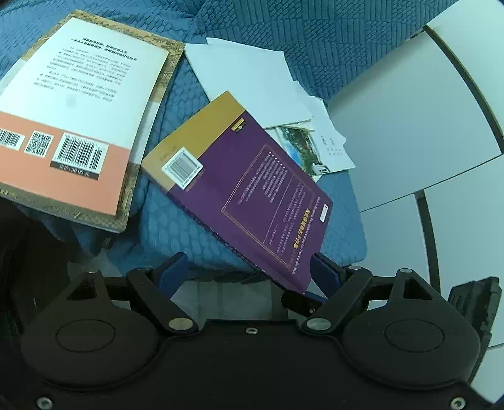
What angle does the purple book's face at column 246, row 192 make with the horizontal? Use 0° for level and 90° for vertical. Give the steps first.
Normal (right, down, forward): x=0.61, y=-0.24, z=-0.75
Up: x=0.62, y=-0.34, z=-0.71
Result: 6°

